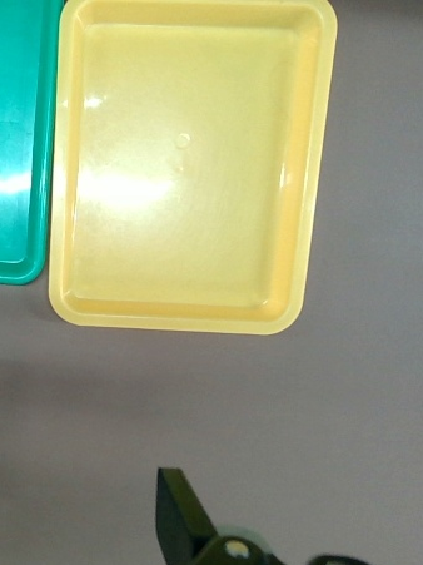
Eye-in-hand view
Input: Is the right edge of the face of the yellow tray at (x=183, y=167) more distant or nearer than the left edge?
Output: More distant
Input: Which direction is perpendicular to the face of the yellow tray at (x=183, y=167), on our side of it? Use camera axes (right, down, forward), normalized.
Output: (0.28, 0.11, -0.95)
